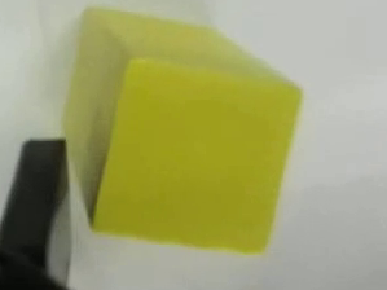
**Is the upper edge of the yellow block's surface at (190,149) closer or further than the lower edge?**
closer

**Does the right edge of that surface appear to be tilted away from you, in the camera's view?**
yes

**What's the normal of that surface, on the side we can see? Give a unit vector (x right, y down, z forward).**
x=0.22, y=0.33, z=-0.92

